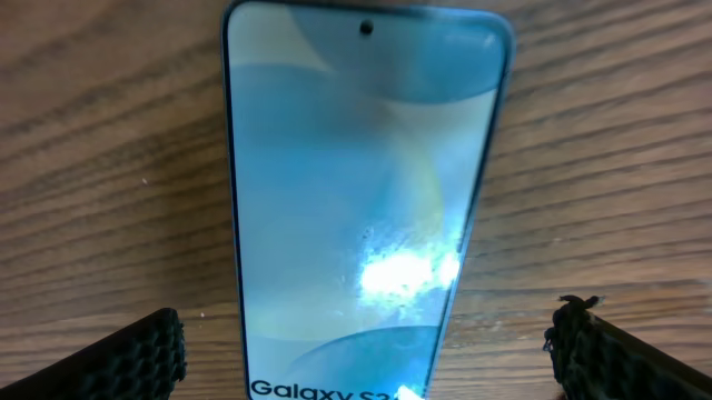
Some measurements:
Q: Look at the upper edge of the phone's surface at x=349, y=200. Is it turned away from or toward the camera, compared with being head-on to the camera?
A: toward
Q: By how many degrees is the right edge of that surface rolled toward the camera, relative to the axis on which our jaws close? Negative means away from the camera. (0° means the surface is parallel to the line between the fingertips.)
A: 3
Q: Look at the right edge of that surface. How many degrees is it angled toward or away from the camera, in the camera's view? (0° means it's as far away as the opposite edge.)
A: toward by 4 deg
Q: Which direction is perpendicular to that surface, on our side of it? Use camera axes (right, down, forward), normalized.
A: x=-0.05, y=0.43, z=-0.90
